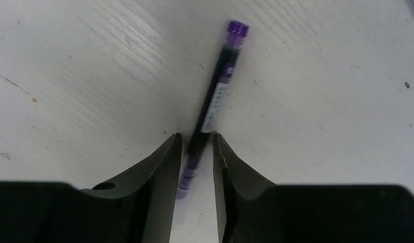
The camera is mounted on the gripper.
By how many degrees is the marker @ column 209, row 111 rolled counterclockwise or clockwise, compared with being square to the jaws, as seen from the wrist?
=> 18 degrees clockwise.
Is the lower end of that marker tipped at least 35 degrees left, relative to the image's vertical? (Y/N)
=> N
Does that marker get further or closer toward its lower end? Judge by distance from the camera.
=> Further.
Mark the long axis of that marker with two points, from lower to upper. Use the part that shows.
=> column 178, row 199 and column 240, row 22
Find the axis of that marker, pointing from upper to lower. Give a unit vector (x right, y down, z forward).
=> [-0.29, 0.82, 0.49]
